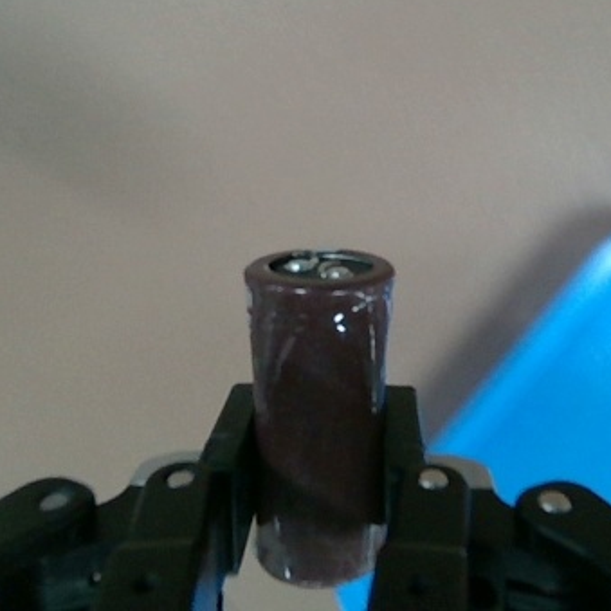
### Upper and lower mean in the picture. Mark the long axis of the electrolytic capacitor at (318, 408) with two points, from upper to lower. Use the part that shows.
(309, 250) and (328, 586)

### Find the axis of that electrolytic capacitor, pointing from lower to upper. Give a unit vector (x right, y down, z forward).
(-0.06, -0.96, -0.27)

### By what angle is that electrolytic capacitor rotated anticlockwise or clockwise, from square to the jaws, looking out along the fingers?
2° anticlockwise

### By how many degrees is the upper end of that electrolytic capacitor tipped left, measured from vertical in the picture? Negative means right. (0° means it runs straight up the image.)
3

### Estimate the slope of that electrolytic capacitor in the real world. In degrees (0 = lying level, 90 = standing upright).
2°

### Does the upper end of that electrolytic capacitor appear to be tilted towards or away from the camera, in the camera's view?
towards

